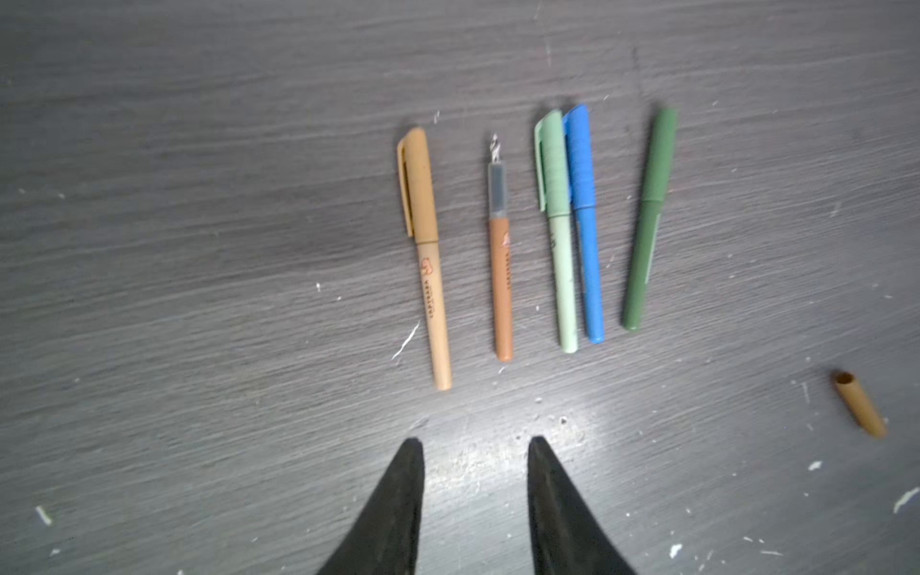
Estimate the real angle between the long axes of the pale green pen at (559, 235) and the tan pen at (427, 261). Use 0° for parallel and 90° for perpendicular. 1°
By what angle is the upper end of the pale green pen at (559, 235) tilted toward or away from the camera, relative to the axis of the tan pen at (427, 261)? 0°
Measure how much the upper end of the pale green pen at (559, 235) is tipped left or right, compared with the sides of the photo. Left by 6°
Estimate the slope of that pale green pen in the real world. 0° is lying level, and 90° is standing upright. 1°
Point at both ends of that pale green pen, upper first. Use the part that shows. (546, 111) and (571, 352)
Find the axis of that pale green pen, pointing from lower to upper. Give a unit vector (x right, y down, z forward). (-0.13, -0.99, -0.10)
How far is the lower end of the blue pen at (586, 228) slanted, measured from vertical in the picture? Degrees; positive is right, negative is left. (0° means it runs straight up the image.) 5
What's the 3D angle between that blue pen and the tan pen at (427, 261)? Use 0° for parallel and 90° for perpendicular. 1°
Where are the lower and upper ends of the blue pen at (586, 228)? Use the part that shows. (597, 343) and (575, 105)
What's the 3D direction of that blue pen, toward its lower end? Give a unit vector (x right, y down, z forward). (0.13, 0.98, 0.12)
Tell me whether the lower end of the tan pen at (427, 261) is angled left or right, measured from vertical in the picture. Right
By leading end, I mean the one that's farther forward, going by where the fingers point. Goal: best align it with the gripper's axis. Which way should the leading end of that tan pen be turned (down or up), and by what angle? Turn it down by 67°
